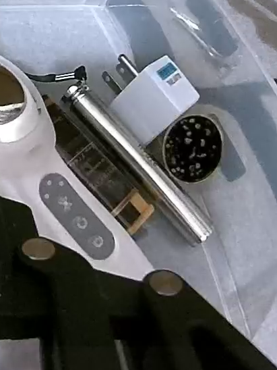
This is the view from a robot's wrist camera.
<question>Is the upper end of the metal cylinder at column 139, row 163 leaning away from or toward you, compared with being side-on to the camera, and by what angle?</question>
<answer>Toward by 7°.</answer>
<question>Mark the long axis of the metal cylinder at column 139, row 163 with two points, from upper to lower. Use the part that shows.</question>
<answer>column 70, row 87 and column 205, row 239</answer>
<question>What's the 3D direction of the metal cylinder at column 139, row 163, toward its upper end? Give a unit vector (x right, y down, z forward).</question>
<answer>x=-0.66, y=-0.73, z=-0.16</answer>
